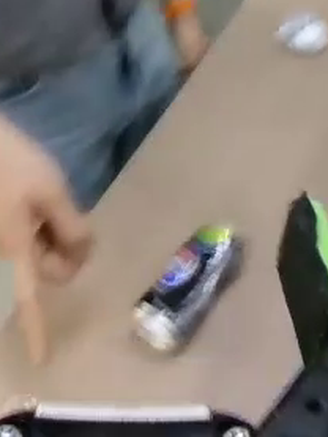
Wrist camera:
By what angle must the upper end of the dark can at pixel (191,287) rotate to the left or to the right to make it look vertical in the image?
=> turn it to the left by 36 degrees
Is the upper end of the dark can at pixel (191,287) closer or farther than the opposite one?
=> farther
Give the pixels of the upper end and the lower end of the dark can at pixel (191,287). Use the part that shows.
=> (232,229) and (148,343)
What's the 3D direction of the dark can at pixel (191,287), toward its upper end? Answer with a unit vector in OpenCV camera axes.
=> (0.57, -0.73, 0.37)
